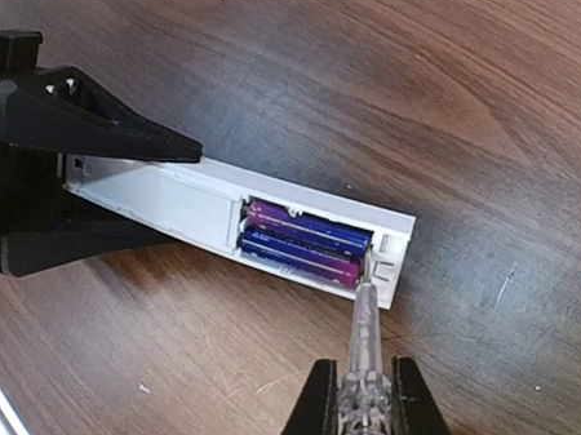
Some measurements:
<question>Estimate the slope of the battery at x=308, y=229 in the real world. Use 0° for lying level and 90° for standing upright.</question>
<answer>7 deg.</answer>
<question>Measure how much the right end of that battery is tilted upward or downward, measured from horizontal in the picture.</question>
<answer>16 deg downward.</answer>
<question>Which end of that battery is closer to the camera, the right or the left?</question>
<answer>The right end.</answer>
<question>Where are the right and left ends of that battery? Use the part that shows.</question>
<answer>x=369, y=246 and x=247, y=211</answer>
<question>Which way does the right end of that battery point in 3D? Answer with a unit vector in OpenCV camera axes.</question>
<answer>[0.94, 0.26, -0.23]</answer>
